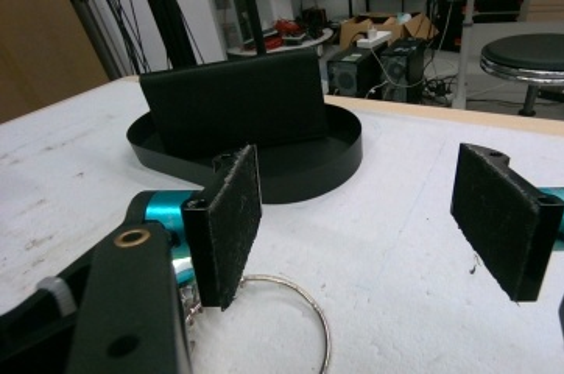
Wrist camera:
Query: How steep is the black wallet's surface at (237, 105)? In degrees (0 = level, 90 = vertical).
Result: 81°
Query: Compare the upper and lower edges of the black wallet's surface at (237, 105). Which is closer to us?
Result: Upper
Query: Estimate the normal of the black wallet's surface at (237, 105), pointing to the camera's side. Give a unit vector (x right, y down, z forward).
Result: (-0.06, 0.45, -0.89)
